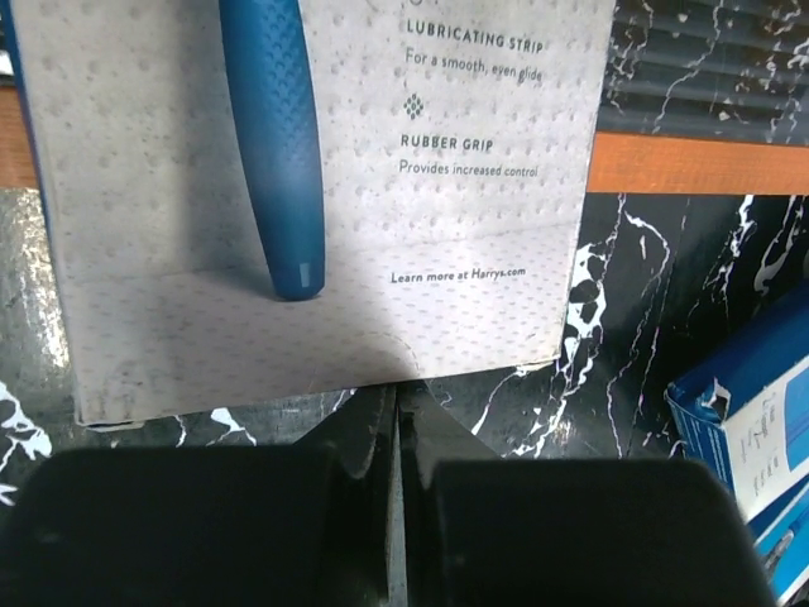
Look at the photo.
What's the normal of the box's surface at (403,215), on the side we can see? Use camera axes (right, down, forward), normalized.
(0.38, 0.27, -0.88)
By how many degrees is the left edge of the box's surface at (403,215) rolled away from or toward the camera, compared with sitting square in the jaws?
23 degrees toward the camera
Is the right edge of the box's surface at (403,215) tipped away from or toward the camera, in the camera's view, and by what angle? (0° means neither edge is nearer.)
23 degrees away from the camera
